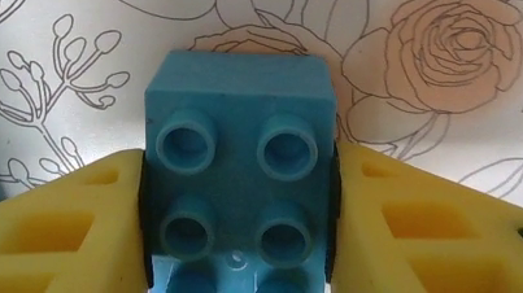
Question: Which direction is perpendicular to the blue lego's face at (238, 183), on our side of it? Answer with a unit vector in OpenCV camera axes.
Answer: (-0.02, 0.47, -0.88)

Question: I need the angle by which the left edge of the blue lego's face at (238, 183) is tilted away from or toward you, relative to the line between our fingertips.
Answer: 5 deg away

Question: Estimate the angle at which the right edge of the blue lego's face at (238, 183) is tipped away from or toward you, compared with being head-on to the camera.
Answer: 4 deg toward

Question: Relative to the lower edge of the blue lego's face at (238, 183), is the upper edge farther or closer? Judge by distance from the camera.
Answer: Closer

